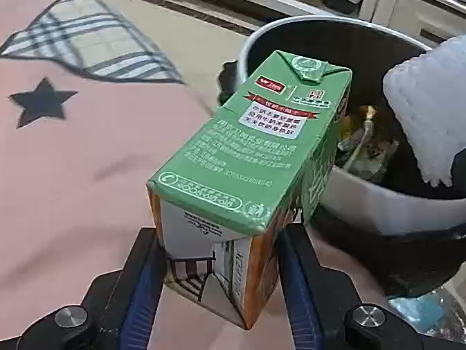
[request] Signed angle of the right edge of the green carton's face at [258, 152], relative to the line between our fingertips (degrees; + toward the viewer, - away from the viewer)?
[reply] 0
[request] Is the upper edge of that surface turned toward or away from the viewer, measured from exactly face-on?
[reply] Away.
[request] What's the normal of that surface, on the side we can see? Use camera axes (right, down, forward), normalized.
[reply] x=0.04, y=-0.72, z=-0.70
